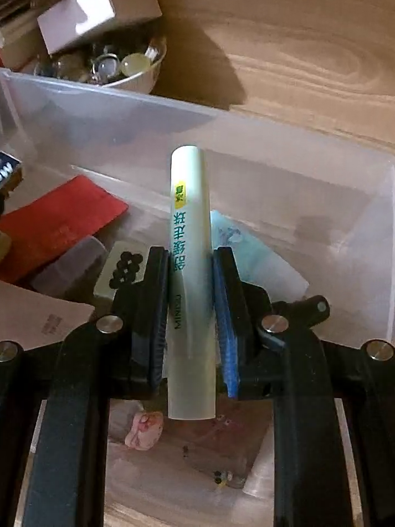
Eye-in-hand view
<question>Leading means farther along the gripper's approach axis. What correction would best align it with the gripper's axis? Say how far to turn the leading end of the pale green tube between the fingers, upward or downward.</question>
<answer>turn it down by 42 deg</answer>
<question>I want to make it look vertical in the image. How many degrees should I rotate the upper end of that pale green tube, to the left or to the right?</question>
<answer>0 deg</answer>
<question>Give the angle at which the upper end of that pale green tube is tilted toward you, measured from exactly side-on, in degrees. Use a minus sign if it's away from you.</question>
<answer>-18</answer>
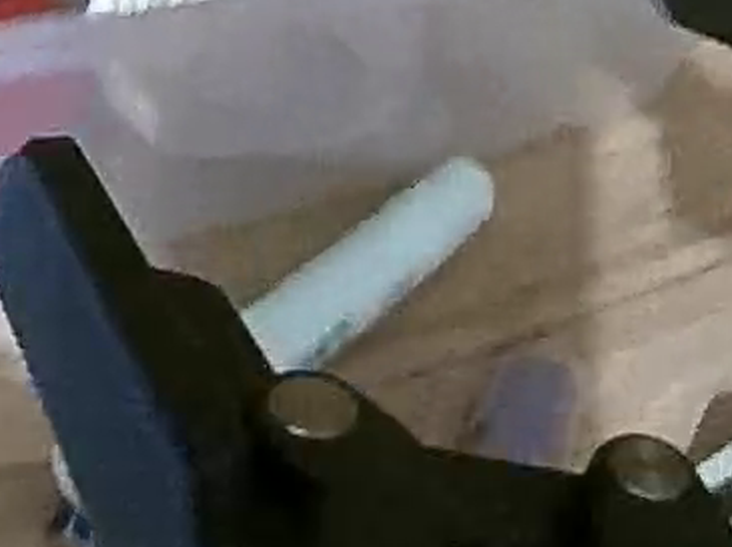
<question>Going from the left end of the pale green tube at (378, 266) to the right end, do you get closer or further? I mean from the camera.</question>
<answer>further</answer>
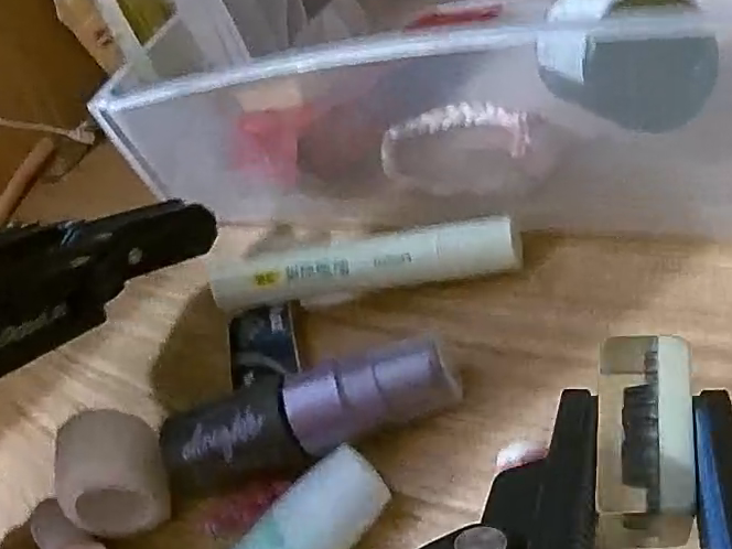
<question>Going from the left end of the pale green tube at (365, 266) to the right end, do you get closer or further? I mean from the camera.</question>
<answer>closer</answer>
